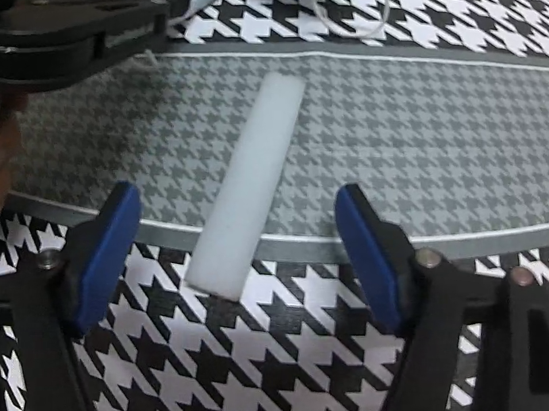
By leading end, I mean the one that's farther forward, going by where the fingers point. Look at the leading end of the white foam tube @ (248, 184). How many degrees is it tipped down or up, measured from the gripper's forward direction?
up by 39°
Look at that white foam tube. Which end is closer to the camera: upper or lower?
lower
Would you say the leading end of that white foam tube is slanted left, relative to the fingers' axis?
no
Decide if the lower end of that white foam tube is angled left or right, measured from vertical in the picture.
left
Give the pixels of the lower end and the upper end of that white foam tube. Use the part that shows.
(209, 293) and (285, 74)
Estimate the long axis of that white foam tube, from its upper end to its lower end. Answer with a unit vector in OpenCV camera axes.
(-0.27, 0.90, -0.34)
